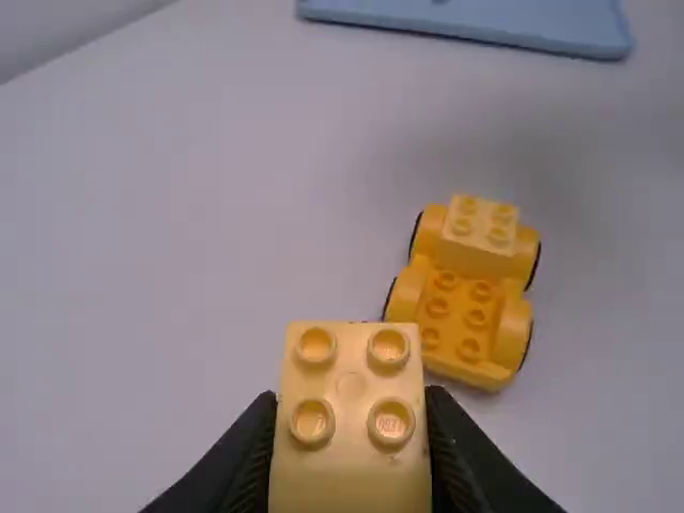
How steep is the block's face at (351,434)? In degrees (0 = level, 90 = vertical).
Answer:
12 degrees
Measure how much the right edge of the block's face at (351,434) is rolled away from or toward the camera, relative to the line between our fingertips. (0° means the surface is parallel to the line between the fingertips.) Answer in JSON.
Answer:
{"direction": "away", "degrees": 1}
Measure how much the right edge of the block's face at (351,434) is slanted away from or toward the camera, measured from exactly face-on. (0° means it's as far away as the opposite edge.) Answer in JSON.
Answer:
{"direction": "away", "degrees": 1}
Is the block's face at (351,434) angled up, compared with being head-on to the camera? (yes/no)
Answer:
yes
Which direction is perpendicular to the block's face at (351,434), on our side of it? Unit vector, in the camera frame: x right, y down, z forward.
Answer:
x=-0.01, y=-0.53, z=-0.85
